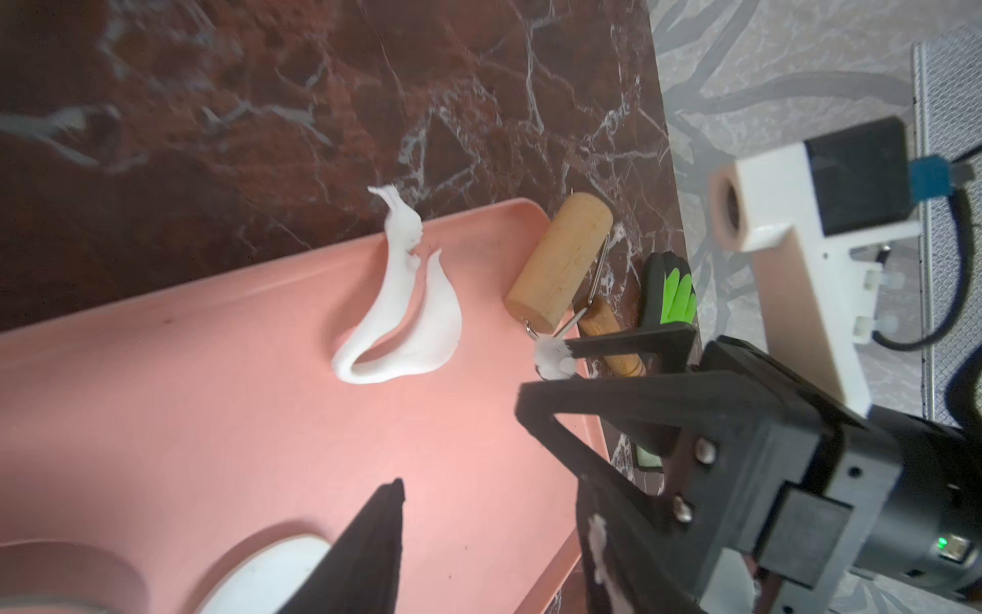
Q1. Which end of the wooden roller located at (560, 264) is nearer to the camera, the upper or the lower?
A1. the lower end

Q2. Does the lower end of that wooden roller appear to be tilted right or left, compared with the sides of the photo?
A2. left

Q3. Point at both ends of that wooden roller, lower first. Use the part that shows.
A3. (526, 326) and (597, 198)

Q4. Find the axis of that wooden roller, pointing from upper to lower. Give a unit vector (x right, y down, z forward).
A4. (-0.52, 0.81, -0.27)

